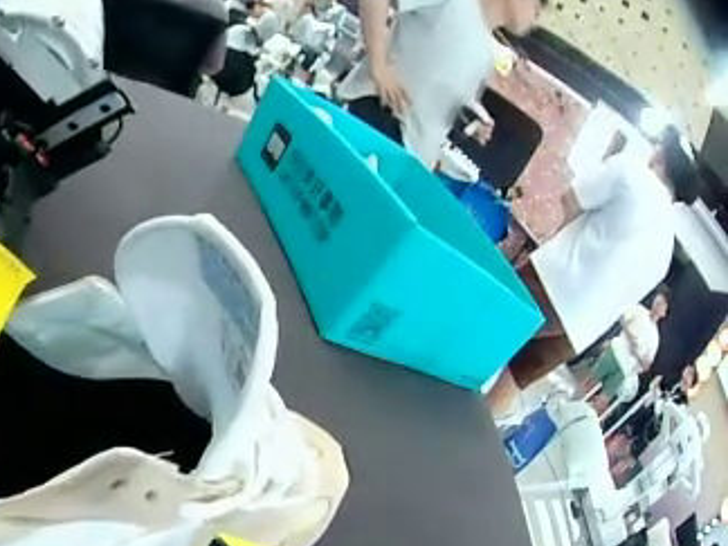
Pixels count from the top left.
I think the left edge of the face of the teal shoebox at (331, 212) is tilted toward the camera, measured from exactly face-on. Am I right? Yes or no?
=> no
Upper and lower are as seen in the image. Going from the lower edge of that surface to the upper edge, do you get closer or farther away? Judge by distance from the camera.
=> farther away
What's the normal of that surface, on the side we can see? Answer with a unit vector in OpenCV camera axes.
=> [-0.68, -0.28, -0.68]
